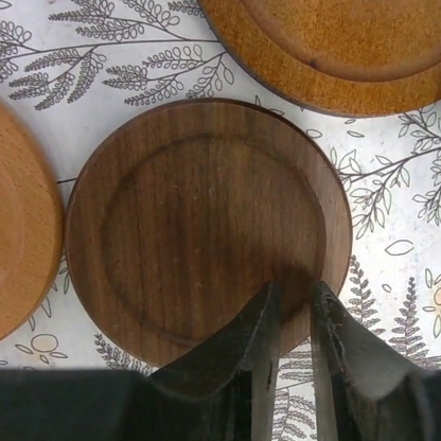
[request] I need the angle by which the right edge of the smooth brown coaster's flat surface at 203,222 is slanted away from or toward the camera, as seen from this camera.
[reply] Toward by 2 degrees
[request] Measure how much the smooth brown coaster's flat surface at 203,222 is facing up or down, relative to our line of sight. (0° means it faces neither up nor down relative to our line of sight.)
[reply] Down by 11 degrees
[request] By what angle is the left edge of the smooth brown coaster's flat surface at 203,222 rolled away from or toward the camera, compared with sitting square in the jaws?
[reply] Toward by 10 degrees
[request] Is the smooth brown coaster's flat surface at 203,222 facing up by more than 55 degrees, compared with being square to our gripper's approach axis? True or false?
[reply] False
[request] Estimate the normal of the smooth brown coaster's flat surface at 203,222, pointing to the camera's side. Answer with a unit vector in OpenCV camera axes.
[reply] x=0.00, y=0.18, z=-0.98
